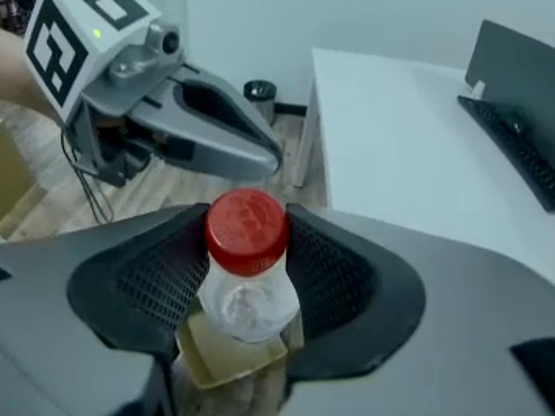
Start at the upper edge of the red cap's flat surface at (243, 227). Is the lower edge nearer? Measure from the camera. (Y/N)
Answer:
Y
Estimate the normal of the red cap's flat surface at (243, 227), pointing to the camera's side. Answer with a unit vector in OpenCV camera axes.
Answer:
[0.12, -0.39, -0.91]
